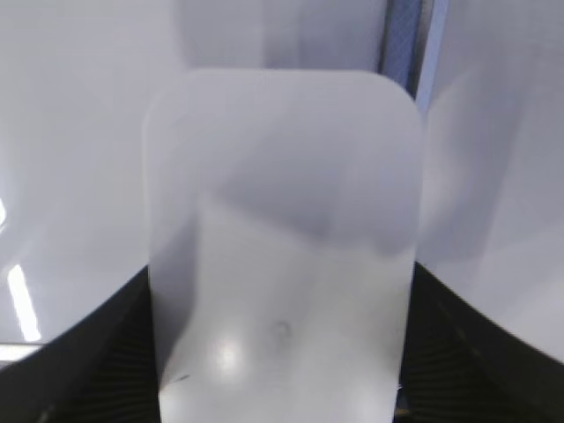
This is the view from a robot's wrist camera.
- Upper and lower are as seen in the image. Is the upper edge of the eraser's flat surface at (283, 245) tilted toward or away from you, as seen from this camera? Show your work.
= Normal (right, down, forward): (0.03, 0.23, -0.97)
Result: Toward me
